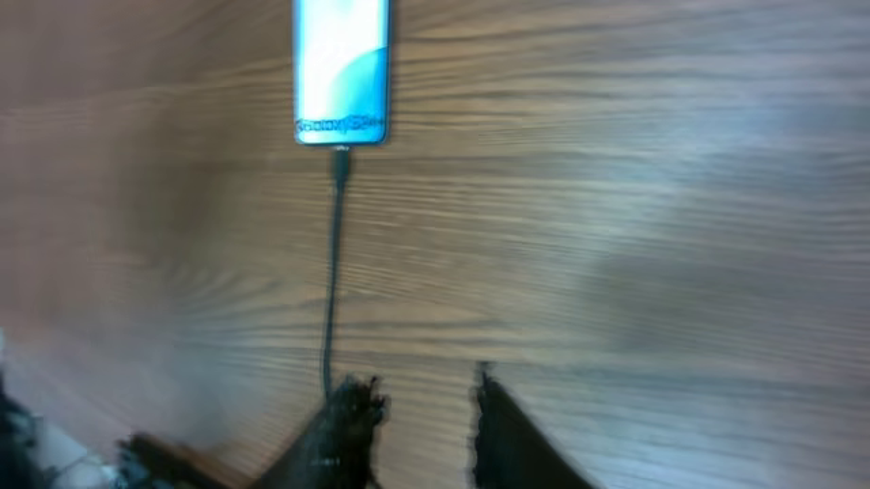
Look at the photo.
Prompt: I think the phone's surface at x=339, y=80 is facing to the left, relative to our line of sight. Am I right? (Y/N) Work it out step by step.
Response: Normal (right, down, forward): (-0.51, 0.08, -0.86)
Result: Y

